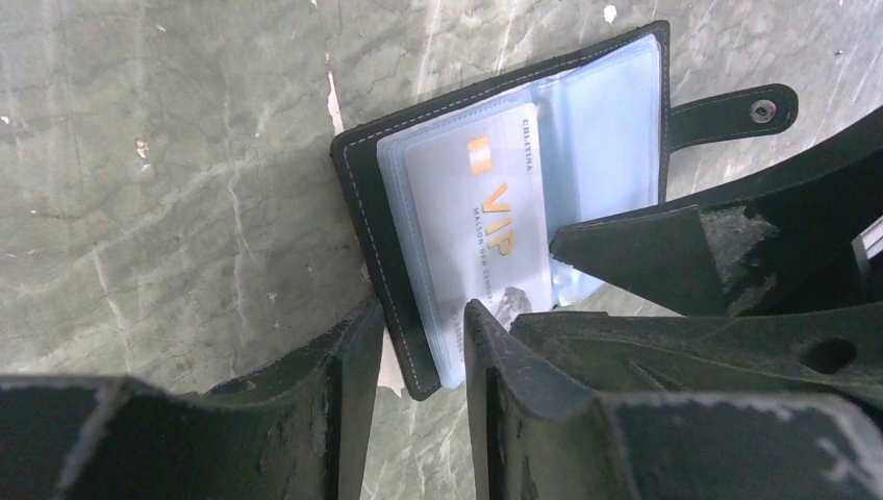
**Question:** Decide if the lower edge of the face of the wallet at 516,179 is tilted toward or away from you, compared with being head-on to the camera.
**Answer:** Away from me

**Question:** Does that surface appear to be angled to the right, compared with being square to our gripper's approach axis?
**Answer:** Yes

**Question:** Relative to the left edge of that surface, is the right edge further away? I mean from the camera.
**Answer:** Yes

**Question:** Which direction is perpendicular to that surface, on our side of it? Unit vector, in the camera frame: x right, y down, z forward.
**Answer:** (0.56, 0.29, -0.77)

